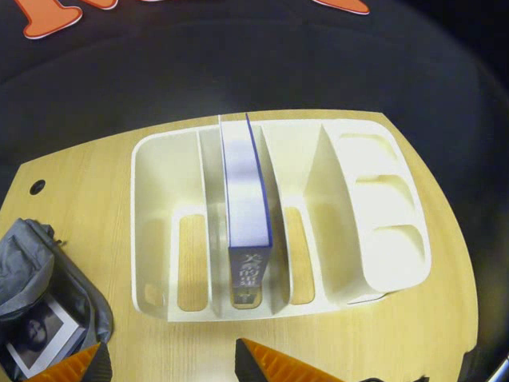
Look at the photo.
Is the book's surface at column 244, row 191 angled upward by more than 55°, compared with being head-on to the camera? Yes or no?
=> No.
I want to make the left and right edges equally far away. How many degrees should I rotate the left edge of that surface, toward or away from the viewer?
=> Turn it 3° away from the viewer.
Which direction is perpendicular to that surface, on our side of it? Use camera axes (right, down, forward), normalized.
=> (0.07, -0.63, -0.77)
